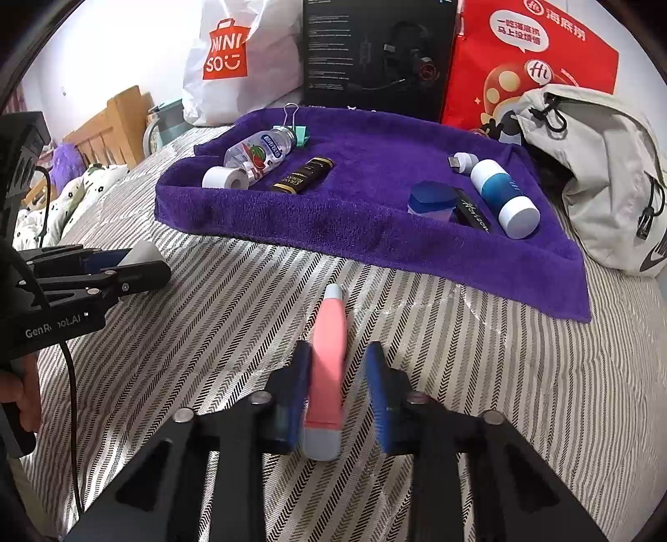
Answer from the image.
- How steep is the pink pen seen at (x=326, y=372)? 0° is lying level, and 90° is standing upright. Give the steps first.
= Ends: upper (x=334, y=284); lower (x=319, y=460)
Axis, lower to upper (right, down, forward): (0.07, -0.78, 0.62)
Up: (-0.01, -0.63, -0.78)
Result: 1 degree
